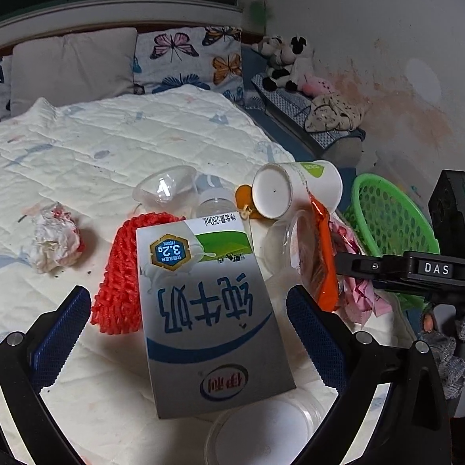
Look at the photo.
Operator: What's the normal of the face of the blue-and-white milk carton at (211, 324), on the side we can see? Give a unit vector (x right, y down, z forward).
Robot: [0.08, -0.58, -0.81]
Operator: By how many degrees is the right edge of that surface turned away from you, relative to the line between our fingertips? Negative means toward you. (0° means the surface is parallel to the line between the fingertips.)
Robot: -5
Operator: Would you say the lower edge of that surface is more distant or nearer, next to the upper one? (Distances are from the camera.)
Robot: nearer
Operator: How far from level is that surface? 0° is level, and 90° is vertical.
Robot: 9 deg
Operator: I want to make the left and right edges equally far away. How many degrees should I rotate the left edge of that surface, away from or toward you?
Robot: turn it away from me by 1 deg
